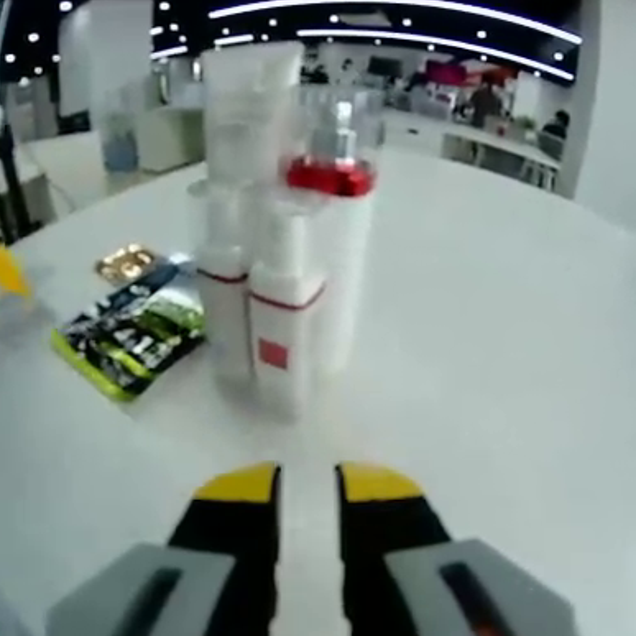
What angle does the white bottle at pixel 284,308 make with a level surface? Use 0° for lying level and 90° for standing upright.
84 degrees.
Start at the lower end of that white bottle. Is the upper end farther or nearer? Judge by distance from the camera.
Nearer.
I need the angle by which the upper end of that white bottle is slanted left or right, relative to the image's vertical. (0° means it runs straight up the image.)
0 degrees.
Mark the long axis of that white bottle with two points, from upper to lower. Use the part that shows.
286,199 and 285,416
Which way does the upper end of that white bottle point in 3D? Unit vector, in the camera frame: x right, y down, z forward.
(0.05, -0.85, -0.53)
